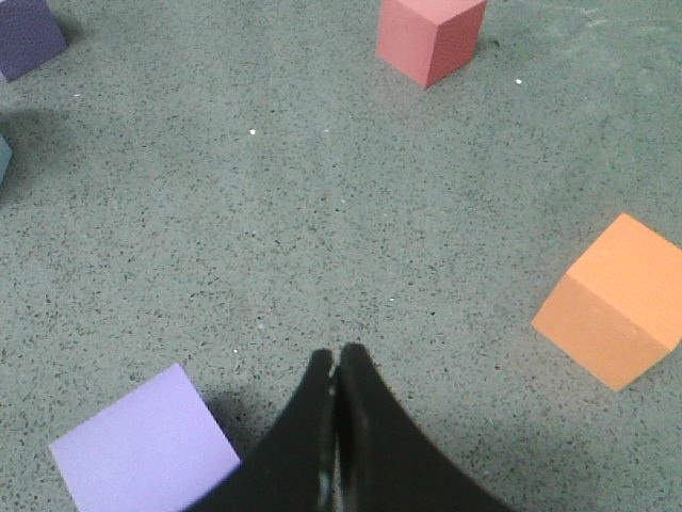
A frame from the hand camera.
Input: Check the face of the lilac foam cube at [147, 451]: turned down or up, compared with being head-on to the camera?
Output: up
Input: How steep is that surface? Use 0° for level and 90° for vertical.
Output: 1°
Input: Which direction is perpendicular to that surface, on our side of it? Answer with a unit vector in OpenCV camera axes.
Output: (0.04, -0.53, -0.85)
